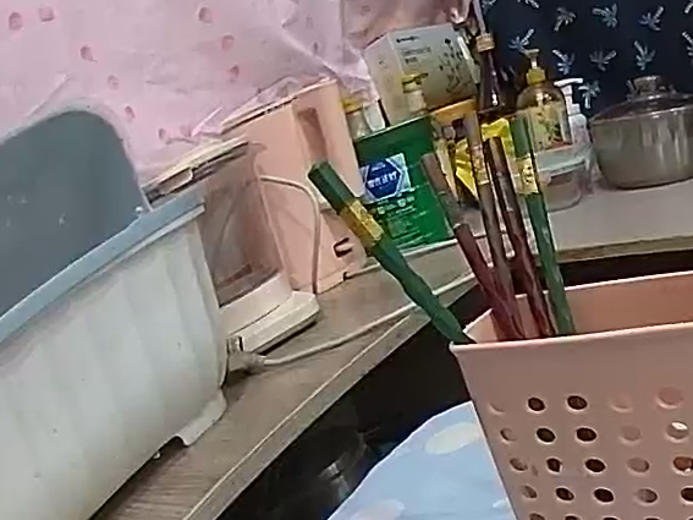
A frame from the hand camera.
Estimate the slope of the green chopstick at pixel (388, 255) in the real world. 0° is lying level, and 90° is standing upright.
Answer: 69 deg
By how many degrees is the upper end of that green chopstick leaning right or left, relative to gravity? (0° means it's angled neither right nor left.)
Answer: 21 deg left
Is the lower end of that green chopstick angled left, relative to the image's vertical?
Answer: No
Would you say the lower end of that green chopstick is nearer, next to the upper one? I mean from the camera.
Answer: No
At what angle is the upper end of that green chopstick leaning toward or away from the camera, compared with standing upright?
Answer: 4 deg toward the camera
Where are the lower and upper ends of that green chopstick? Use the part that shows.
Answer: (466, 346) and (314, 163)
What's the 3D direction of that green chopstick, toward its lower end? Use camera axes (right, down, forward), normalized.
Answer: x=0.66, y=0.72, z=0.19
